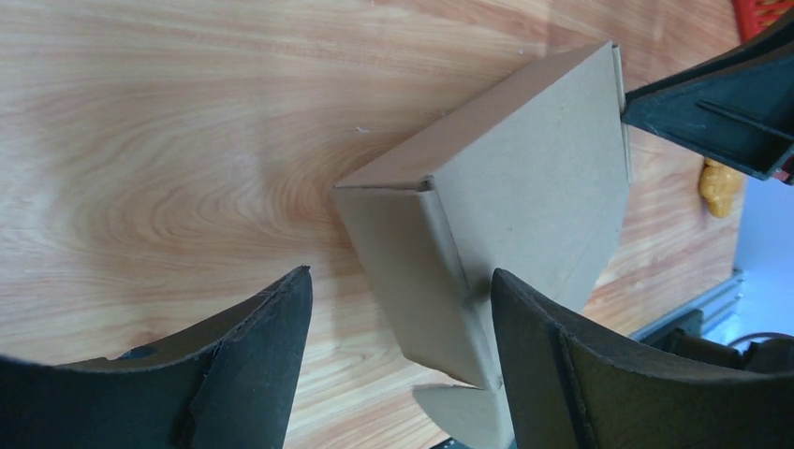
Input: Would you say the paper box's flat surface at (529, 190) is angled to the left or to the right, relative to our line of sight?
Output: right
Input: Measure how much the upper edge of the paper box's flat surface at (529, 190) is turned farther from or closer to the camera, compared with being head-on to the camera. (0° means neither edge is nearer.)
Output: 2 degrees closer
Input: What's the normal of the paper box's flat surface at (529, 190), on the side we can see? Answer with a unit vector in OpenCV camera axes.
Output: x=0.70, y=0.06, z=-0.71
